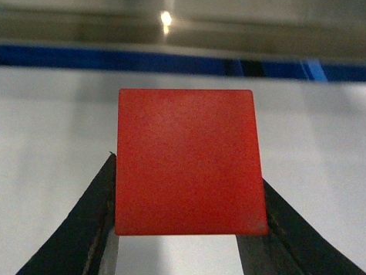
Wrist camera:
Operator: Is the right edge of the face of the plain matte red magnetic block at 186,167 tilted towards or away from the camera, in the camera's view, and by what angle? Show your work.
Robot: Normal (right, down, forward): [0.08, -0.18, -0.98]
Result: Away by 5 degrees.
